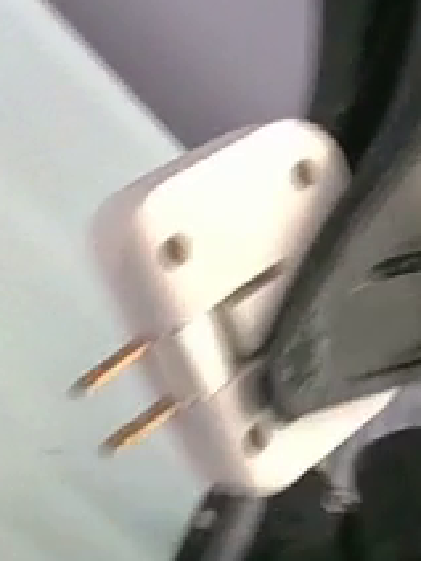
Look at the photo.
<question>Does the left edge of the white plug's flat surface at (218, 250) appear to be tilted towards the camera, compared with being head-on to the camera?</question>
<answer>Yes.</answer>
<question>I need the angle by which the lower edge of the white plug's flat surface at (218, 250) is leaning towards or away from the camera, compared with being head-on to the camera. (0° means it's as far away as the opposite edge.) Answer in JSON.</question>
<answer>{"direction": "towards", "degrees": 6}</answer>
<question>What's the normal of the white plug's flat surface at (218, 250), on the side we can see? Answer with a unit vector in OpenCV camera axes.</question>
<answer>[0.59, -0.07, -0.80]</answer>
